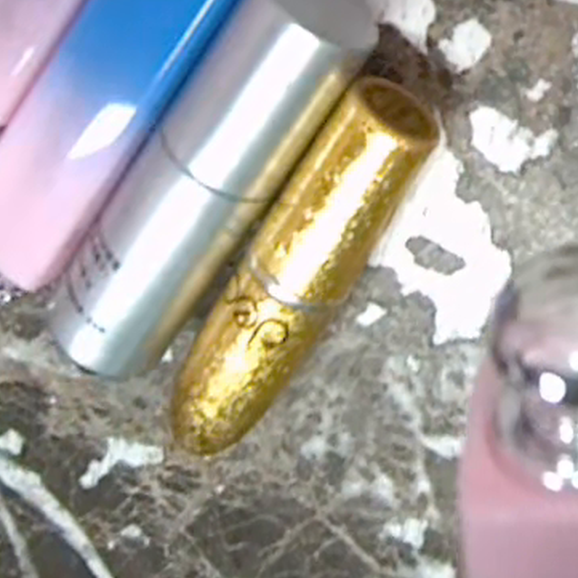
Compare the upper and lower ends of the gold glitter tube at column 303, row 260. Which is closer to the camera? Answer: the upper end
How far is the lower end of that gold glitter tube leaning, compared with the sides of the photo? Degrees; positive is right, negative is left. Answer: -31
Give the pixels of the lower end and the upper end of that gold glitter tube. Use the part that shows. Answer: column 189, row 451 and column 403, row 90
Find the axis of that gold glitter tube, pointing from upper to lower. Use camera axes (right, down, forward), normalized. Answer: (-0.45, 0.72, 0.53)
